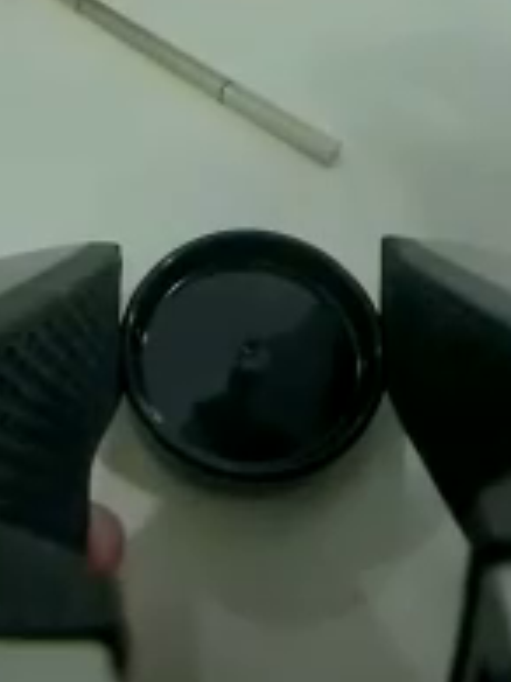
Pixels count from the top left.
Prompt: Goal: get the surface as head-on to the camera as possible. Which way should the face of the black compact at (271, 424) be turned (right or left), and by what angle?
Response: Turn it 7 degrees left

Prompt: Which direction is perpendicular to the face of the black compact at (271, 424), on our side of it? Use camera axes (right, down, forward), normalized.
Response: (0.10, -0.16, -0.98)

